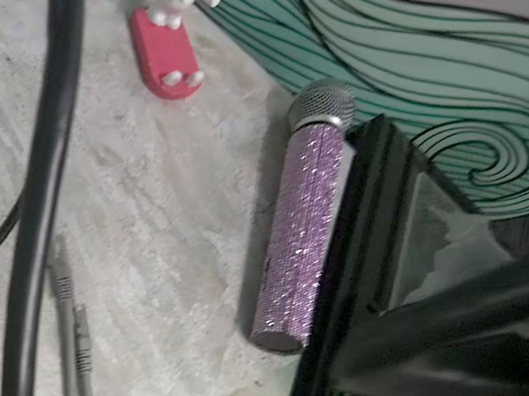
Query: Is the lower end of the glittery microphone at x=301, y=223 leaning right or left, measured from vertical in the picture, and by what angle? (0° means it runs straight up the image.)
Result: 11 degrees left.
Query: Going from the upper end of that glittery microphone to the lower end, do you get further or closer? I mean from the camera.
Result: Closer.
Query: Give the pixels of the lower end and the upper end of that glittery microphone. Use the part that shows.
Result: x=276, y=351 and x=329, y=79
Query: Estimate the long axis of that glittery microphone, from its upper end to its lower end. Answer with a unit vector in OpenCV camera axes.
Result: (-0.13, 0.78, -0.61)
